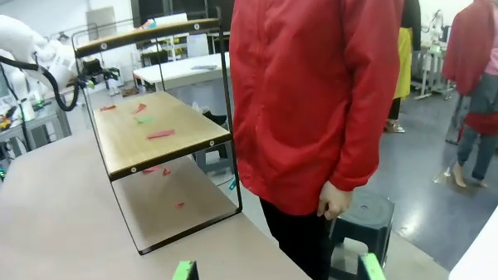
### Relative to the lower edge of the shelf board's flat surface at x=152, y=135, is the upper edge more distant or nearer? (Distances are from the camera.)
More distant

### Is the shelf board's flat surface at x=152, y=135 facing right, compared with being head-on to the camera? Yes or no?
No

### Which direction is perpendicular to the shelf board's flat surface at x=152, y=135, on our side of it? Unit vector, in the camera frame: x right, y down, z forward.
[-0.08, -0.90, -0.42]

